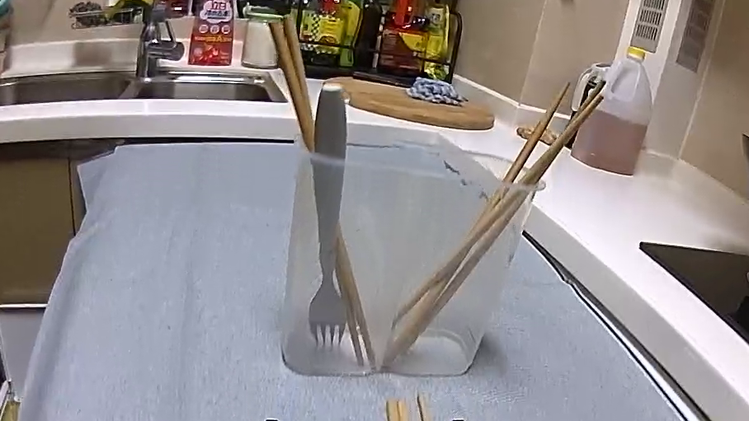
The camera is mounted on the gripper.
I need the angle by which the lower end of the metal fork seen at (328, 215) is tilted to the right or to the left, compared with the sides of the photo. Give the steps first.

Ends: lower (327, 347); upper (331, 84)
Result: 1° left

